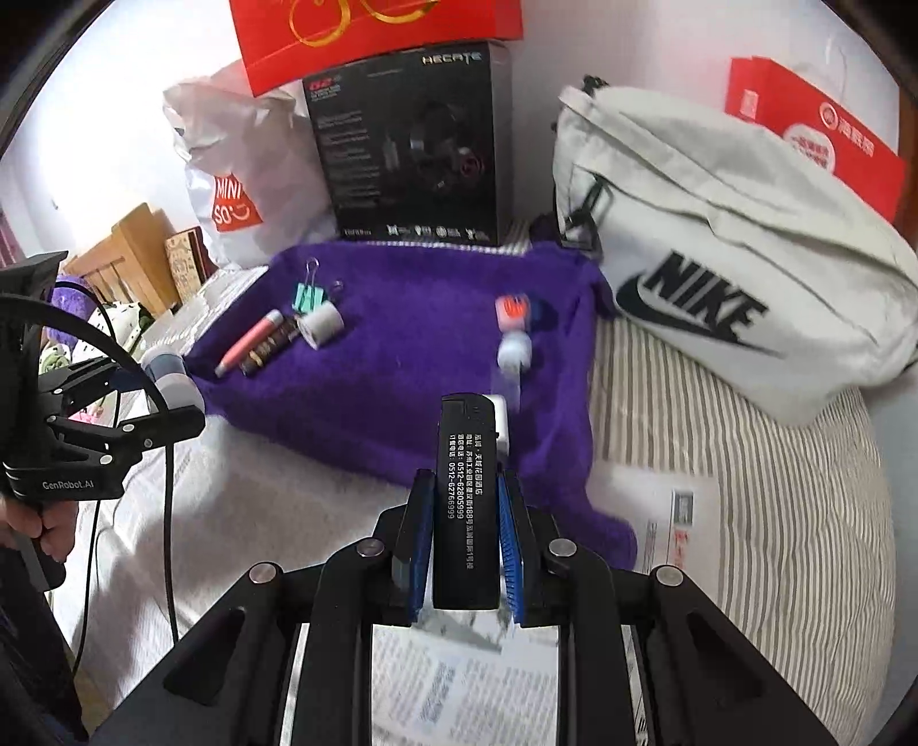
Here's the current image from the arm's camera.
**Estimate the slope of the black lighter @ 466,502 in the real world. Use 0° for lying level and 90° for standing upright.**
9 degrees

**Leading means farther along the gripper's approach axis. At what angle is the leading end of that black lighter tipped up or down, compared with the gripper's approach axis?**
45 degrees up

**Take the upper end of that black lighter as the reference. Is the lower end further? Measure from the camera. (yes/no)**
no

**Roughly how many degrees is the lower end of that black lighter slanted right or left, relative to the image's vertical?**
0 degrees

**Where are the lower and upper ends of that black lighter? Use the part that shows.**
466,610 and 467,393

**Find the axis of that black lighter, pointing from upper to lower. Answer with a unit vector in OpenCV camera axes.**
x=-0.01, y=0.84, z=-0.54

